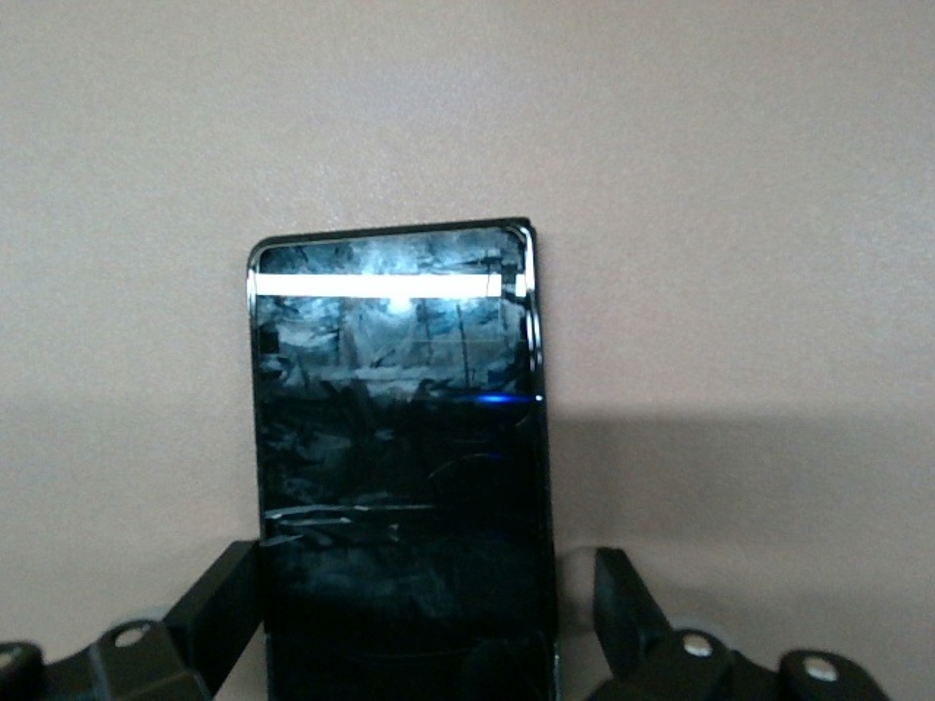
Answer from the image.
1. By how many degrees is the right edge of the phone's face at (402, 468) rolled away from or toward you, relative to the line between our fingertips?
4° toward me.
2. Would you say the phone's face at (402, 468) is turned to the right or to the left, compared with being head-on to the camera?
To the left.
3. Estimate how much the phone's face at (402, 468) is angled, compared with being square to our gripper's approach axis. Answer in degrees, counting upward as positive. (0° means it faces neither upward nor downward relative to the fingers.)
7
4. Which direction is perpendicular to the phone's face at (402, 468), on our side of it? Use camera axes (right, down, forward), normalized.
x=-0.08, y=-0.02, z=-1.00
